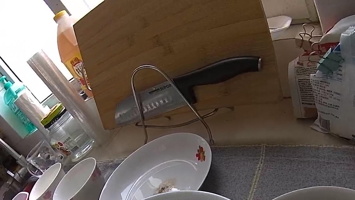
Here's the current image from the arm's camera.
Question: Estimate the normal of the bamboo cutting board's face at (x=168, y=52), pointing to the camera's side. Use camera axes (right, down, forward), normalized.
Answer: (-0.55, 0.18, -0.82)

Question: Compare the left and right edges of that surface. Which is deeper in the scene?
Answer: left

